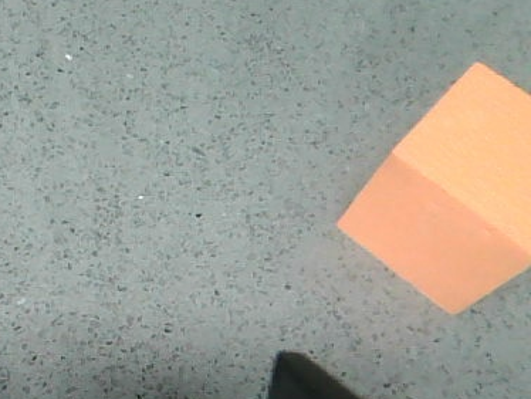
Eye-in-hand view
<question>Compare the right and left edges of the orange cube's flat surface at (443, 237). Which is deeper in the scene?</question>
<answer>the left edge</answer>
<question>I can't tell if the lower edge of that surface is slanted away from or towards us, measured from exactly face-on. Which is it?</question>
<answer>away from us</answer>
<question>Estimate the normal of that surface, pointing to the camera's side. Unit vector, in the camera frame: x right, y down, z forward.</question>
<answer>(-0.60, 0.62, -0.50)</answer>
